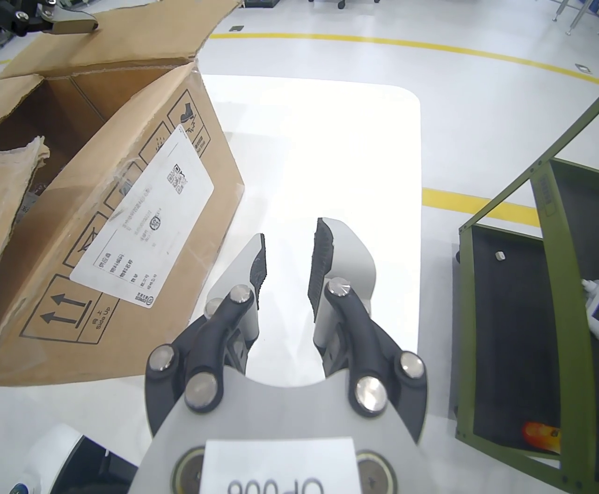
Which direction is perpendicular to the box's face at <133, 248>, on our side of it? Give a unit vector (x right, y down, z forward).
(0.97, 0.19, -0.17)

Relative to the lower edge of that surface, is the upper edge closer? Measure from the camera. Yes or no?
yes

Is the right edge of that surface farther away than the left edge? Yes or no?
yes

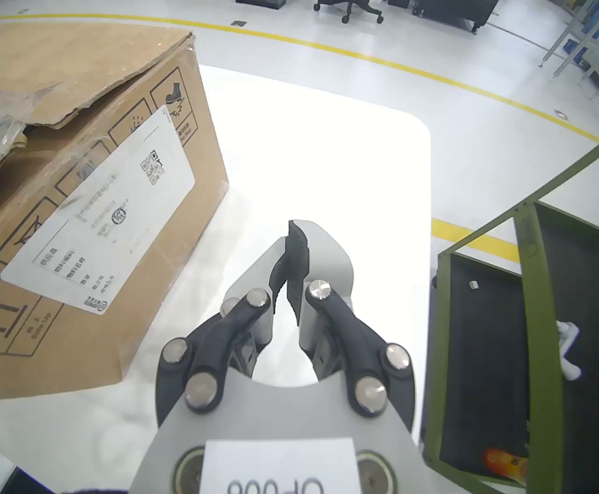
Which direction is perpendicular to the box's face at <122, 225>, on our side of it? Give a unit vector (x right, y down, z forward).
(0.95, 0.31, -0.07)

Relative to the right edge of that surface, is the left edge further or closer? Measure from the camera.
closer

